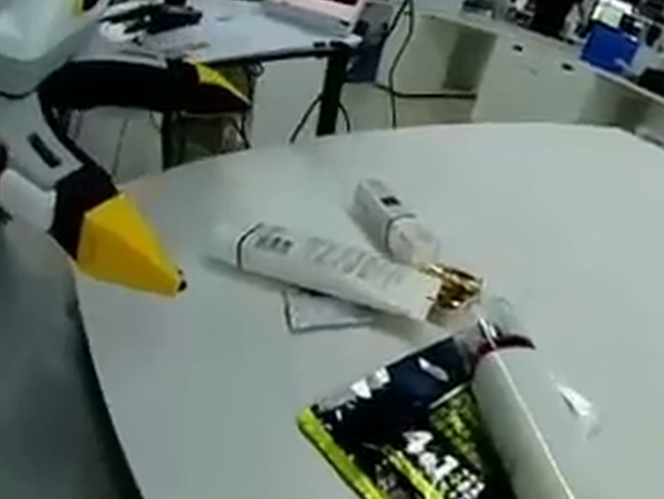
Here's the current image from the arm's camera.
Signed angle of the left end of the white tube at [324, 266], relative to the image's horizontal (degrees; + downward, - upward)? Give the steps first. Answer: Ends: left [213, 232]; right [437, 301]
Result: -17
